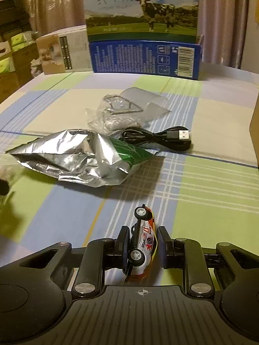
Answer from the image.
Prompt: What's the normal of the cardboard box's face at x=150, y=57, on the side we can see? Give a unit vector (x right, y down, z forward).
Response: (-0.34, 0.70, -0.63)

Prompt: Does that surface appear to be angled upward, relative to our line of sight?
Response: Nope

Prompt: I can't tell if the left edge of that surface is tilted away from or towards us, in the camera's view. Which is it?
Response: Away from us

